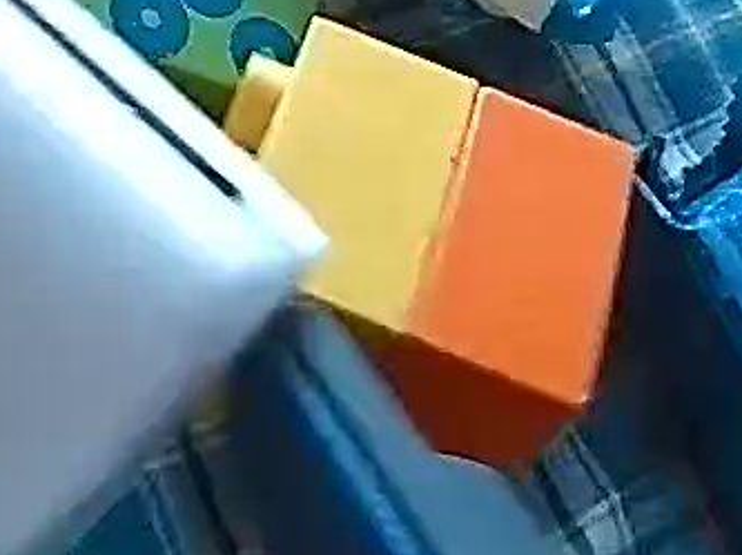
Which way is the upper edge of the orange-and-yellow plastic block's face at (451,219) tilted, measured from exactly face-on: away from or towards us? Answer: away
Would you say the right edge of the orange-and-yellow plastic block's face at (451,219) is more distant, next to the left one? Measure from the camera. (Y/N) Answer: Y
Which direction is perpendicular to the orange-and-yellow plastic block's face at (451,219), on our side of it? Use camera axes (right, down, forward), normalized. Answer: x=0.29, y=-0.48, z=-0.83
